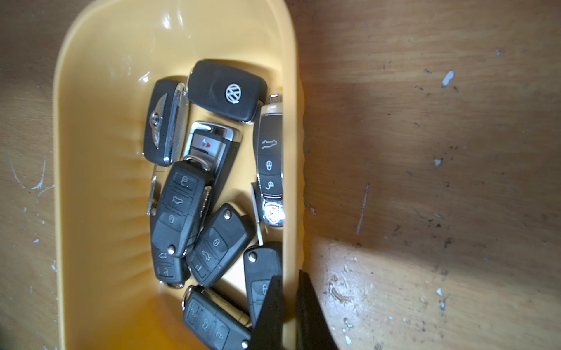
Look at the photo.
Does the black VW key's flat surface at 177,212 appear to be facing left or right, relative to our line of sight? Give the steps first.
Normal (right, down, forward): x=-0.31, y=0.07, z=-0.95
Result: Left.
